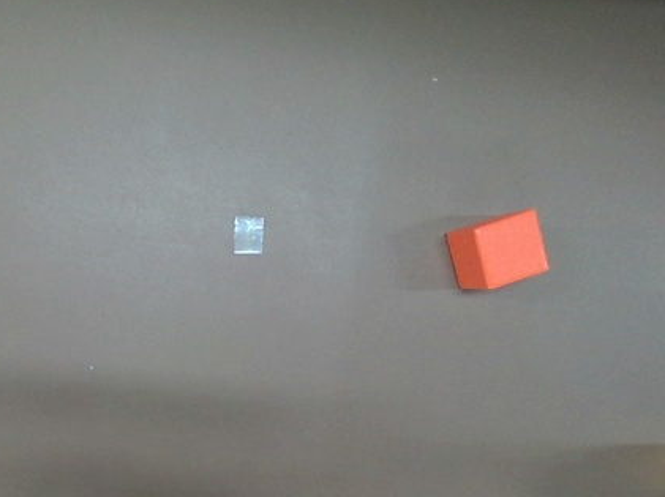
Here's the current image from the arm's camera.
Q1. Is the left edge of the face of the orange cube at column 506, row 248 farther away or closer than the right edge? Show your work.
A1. Normal (right, down, forward): [0.28, -0.03, -0.96]
Result: closer

